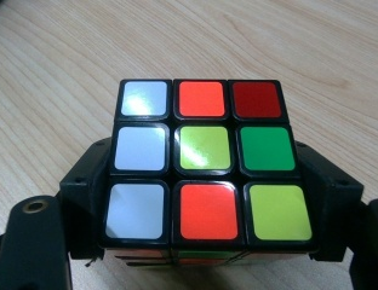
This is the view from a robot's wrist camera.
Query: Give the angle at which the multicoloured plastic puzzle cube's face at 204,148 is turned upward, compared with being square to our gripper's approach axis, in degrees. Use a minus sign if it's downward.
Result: 43
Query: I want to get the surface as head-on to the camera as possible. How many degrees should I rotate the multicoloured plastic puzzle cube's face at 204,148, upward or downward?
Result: Turn it 25° down
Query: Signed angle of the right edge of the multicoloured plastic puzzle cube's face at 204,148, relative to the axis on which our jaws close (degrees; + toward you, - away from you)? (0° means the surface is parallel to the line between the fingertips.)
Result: 1
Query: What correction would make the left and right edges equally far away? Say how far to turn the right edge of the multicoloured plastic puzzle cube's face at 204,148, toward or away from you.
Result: Turn it 7° toward me
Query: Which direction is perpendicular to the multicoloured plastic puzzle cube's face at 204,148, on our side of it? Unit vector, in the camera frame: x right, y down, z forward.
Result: x=0.05, y=-0.43, z=-0.90
